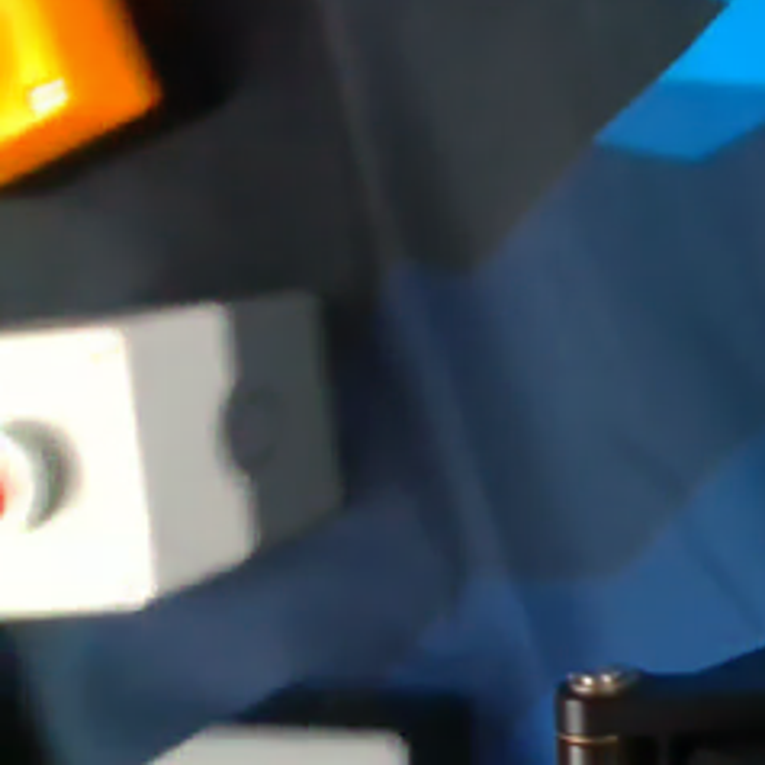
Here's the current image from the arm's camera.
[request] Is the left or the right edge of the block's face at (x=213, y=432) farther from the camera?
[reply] right
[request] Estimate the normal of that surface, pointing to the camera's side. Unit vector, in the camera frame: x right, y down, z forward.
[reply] (0.77, -0.07, -0.63)
